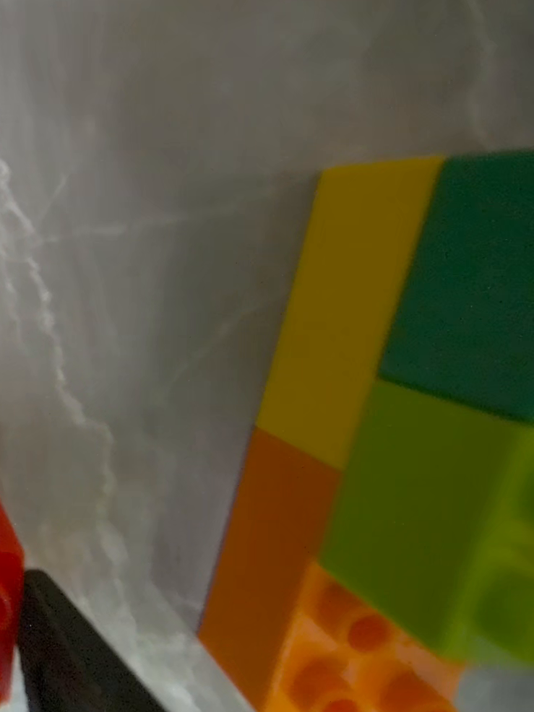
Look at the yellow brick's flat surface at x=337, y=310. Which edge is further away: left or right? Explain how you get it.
Normal (right, down, forward): [-0.75, -0.07, -0.66]
Result: Left.

